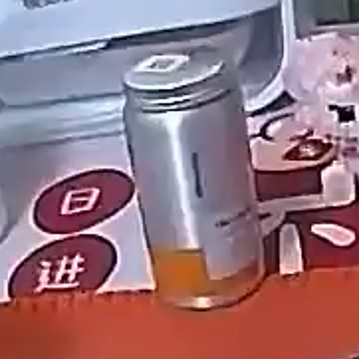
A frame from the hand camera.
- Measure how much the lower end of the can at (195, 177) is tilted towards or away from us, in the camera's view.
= 23° away from us
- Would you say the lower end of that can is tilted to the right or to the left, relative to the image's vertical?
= To the right
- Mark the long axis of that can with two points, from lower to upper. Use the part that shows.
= (222, 305) and (171, 49)
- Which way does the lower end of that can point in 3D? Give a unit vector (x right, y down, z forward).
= x=0.20, y=0.90, z=0.38
